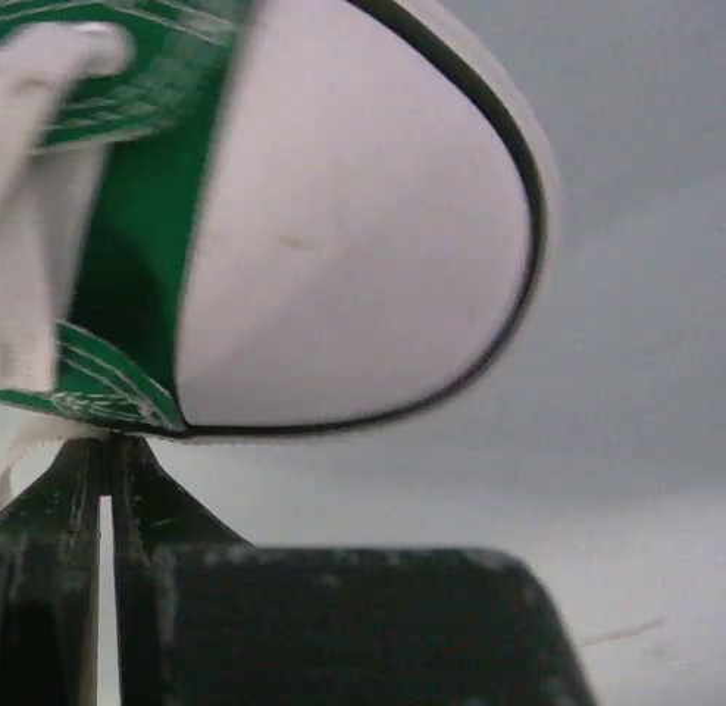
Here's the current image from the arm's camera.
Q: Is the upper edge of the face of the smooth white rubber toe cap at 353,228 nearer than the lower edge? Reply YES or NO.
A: YES
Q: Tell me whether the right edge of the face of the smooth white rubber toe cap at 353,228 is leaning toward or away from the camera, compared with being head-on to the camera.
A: away
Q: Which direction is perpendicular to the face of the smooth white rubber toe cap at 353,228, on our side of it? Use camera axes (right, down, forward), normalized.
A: [0.28, 0.40, -0.87]
